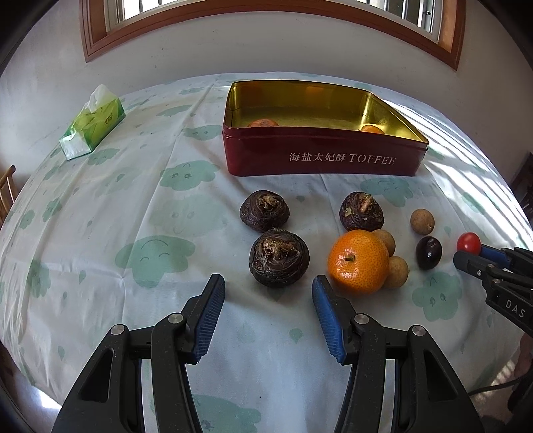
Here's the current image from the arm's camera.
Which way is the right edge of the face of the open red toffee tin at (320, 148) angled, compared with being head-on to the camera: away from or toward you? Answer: Away
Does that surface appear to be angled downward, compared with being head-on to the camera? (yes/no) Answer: Yes
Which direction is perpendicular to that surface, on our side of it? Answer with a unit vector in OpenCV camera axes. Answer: [0.09, 0.76, -0.64]
